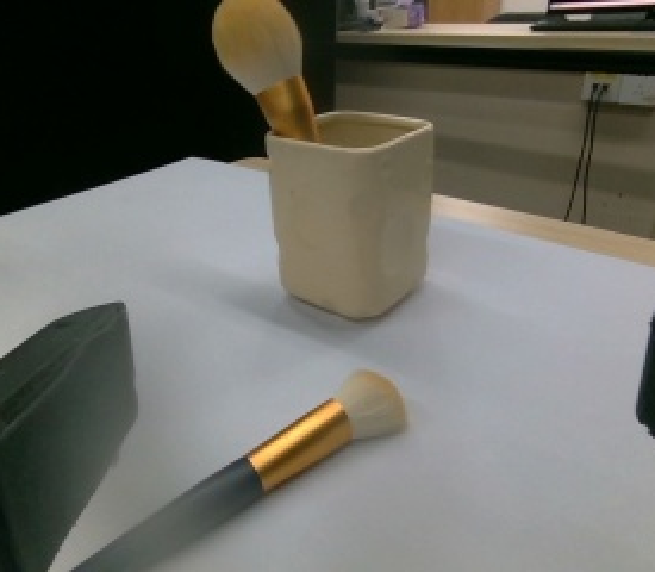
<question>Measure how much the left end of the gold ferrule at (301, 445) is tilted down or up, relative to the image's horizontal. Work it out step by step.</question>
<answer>Ends: left (256, 475); right (345, 415)
Result: 34 degrees down</answer>
